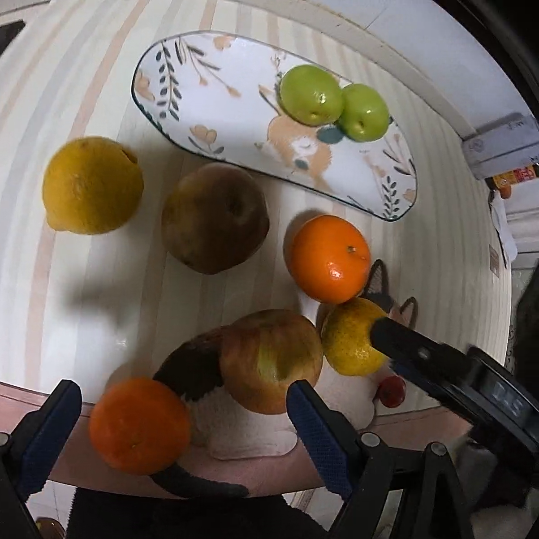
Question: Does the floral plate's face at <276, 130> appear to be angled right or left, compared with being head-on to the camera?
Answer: right

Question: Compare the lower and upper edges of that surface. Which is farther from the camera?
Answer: upper

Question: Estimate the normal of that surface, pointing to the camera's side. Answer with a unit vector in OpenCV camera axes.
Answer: (0.40, -0.09, -0.91)

